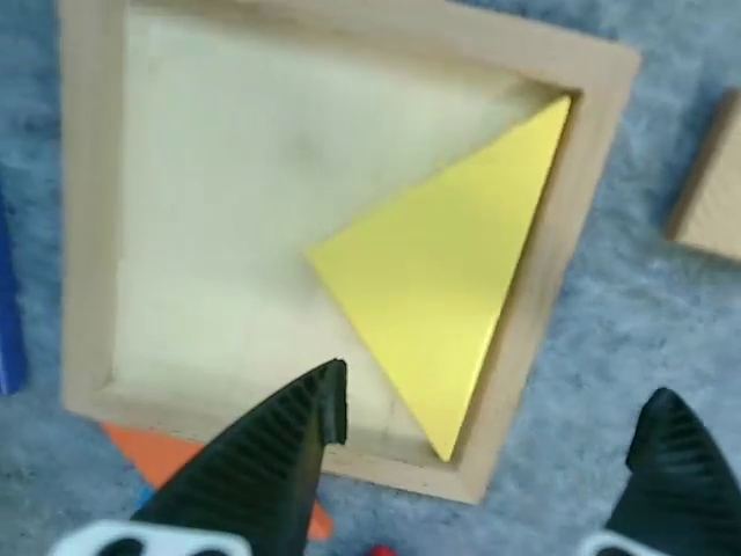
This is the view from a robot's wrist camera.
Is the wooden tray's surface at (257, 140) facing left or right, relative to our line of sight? left
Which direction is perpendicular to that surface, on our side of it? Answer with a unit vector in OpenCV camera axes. (-0.20, 0.29, -0.94)
